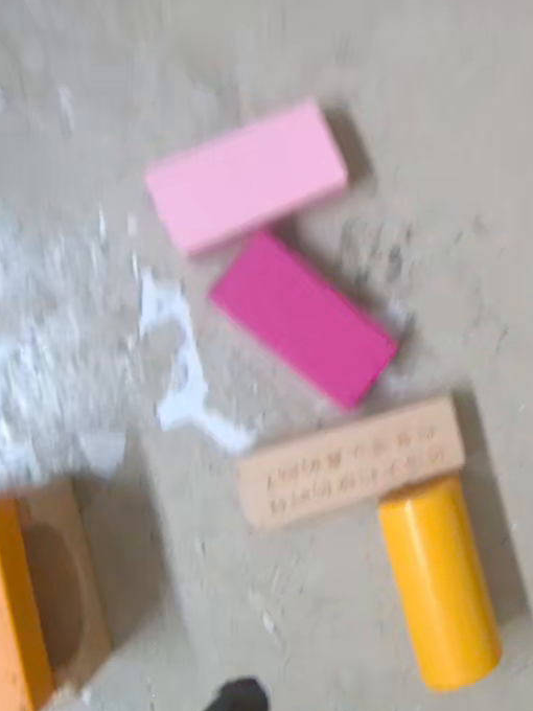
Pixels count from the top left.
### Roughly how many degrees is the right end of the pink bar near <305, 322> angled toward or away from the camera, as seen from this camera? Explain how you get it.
Ends: right <373, 384>; left <233, 258>
Axis, left to right (right, down, forward): (0.75, 0.66, -0.10)
Result: 5 deg toward the camera

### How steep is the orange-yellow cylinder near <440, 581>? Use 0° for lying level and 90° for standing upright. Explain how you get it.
Ends: lower <465, 685>; upper <417, 484>
Axis, upper to lower (right, down, forward): (0.25, 0.97, -0.01)
Up: (-0.12, 0.01, -0.99)
Result: 1 deg

